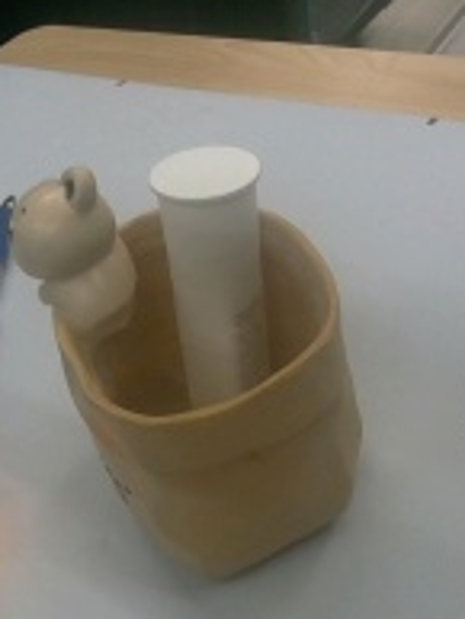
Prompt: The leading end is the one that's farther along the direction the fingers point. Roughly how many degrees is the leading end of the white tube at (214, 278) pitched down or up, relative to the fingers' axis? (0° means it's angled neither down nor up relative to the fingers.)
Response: 67 degrees down

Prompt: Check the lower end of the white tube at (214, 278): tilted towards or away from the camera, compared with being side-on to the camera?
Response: Away

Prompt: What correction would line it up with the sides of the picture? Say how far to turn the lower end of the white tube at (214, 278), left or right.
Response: Turn it 6 degrees left

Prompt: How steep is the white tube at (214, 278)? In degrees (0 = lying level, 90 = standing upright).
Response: 83 degrees

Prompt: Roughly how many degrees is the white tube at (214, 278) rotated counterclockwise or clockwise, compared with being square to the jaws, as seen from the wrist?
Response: 7 degrees counterclockwise

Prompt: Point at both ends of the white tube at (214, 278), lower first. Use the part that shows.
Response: (227, 403) and (201, 150)

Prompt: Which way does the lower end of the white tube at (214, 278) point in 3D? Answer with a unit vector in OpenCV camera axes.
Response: x=0.07, y=0.77, z=0.63

